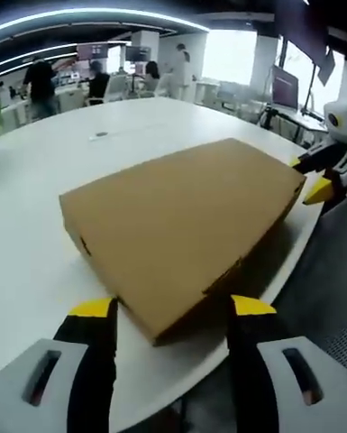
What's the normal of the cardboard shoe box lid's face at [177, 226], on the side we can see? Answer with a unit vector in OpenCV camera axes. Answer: [0.09, -0.69, -0.72]
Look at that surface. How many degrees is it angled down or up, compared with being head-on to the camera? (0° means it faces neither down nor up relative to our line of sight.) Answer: up by 41 deg
